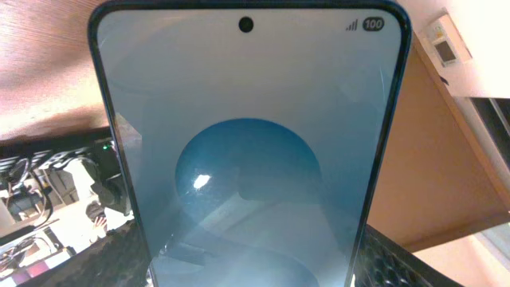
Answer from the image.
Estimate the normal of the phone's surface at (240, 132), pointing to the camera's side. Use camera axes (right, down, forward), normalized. [-0.05, 0.42, -0.91]
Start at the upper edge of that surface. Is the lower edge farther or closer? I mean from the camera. farther
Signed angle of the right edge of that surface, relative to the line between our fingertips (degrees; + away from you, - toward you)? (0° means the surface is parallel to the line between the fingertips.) -2
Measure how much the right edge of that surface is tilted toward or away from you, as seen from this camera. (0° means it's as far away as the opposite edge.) 6 degrees toward
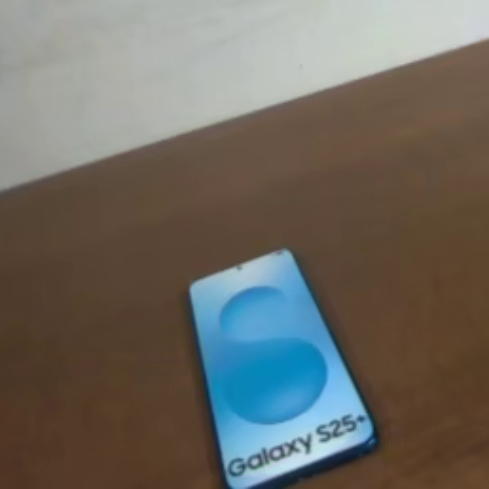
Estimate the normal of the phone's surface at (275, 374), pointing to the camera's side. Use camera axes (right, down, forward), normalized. [-0.28, -0.76, -0.58]
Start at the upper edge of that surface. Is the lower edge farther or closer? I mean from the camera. closer
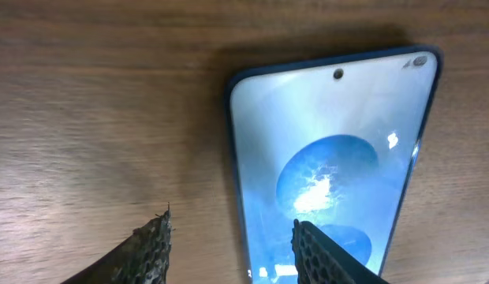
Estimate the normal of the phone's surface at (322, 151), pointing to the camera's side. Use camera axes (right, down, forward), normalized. [0.15, 0.49, -0.86]
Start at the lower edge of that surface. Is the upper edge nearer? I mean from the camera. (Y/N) Y
